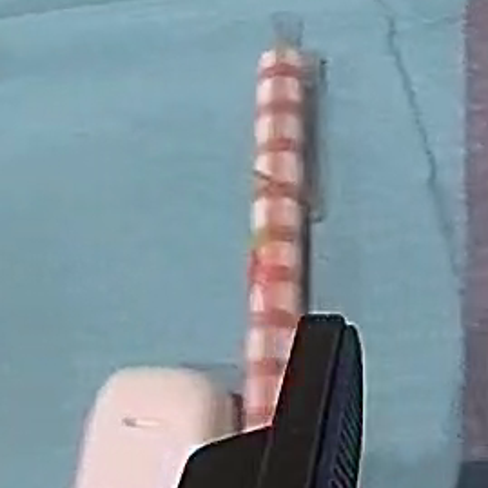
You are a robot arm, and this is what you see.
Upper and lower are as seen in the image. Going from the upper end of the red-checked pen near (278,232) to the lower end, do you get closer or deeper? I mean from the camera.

closer

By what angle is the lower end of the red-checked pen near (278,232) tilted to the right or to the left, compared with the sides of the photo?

5 deg to the left

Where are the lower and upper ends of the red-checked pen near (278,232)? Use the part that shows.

(264,426) and (295,37)

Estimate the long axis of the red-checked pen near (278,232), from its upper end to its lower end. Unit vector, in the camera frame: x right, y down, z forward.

(-0.09, 0.86, -0.50)

